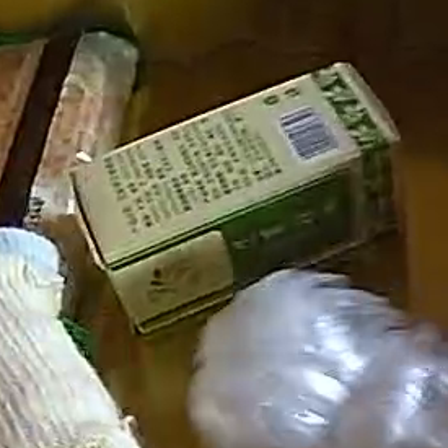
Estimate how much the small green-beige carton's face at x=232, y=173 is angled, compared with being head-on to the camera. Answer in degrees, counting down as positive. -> -40
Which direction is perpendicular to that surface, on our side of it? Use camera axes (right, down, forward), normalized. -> (-0.17, -0.60, -0.78)
